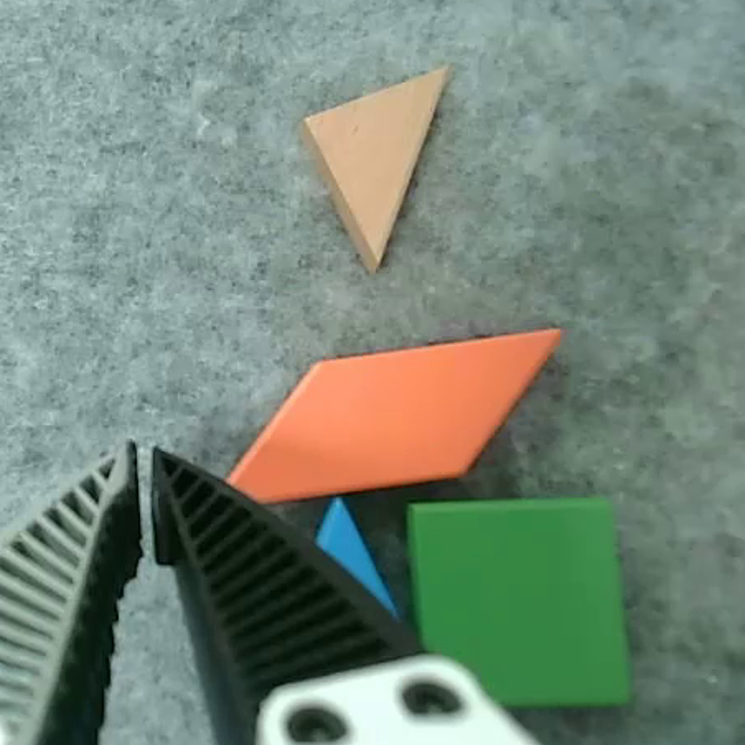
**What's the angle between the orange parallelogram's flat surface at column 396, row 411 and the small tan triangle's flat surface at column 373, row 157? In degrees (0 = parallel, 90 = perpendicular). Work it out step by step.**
Normal (right, down, forward): (0.11, -0.24, -0.96)
Other normal: (0.15, -0.20, -0.97)
Result: 3 degrees.

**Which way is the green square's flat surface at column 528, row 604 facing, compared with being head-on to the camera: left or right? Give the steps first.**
Normal (right, down, forward): (0.15, -0.18, -0.97)
Result: Right.

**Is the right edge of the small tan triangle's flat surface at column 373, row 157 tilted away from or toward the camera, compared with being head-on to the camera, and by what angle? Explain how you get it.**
Normal (right, down, forward): (0.15, -0.20, -0.97)
Result: Away by 9 degrees.

